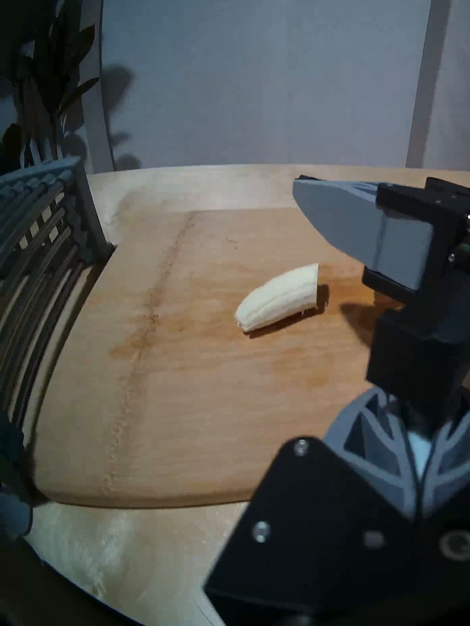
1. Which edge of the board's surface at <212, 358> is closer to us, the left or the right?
Right.
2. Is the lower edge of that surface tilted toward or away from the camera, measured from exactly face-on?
Toward.
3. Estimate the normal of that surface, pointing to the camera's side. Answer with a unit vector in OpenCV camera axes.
(-0.18, -0.73, -0.66)
